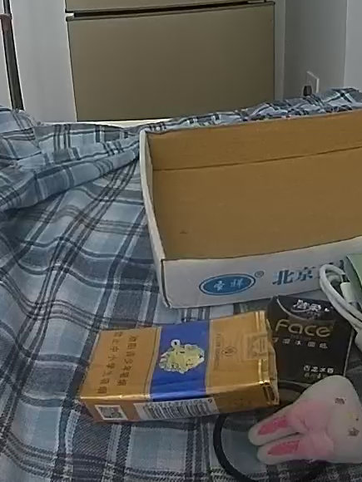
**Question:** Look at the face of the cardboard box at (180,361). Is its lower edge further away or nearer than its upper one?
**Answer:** nearer

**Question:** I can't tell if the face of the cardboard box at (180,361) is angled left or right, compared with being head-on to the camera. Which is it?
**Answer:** left

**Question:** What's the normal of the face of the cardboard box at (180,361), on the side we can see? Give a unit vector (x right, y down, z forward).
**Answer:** (-0.25, -0.82, -0.51)

